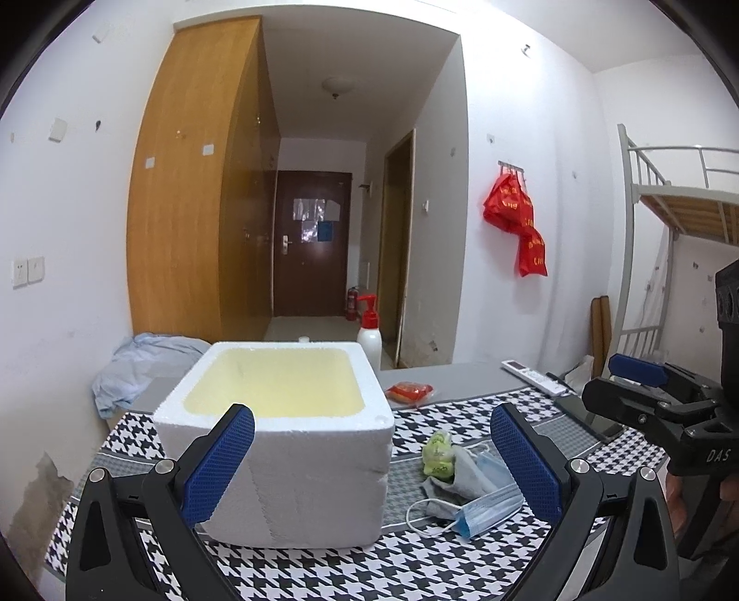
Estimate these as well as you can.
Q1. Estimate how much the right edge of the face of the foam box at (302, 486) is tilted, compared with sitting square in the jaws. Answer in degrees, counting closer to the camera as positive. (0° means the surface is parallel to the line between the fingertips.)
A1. -11

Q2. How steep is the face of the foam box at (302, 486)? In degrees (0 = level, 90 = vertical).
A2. 90°

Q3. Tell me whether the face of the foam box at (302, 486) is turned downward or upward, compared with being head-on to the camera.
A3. down

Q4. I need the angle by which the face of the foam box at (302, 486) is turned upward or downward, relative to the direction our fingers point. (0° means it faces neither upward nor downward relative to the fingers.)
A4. 0°

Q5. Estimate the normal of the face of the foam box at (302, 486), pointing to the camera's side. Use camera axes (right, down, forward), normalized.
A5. [0.19, 0.19, -0.96]

